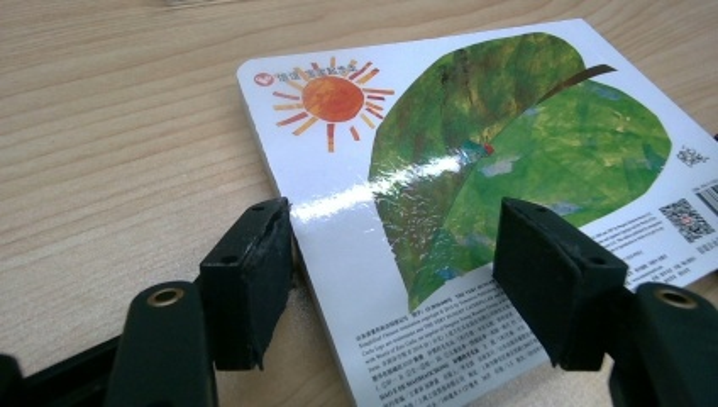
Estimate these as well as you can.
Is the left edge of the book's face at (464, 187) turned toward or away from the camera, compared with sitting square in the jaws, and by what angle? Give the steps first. Normal (right, down, forward): (0.15, -0.48, -0.86)
Line between the fingertips: (1.00, 0.00, 0.00)
Result: toward the camera by 8 degrees
